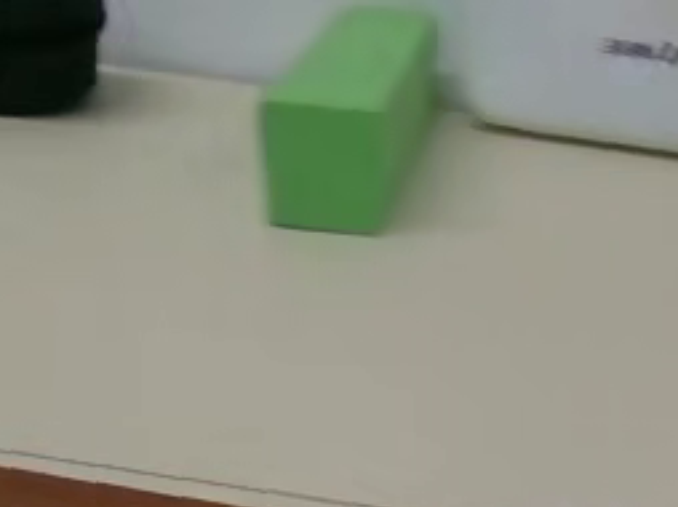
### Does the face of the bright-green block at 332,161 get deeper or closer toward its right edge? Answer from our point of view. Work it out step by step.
Normal (right, down, forward): x=-0.19, y=0.30, z=-0.93
Result: Closer

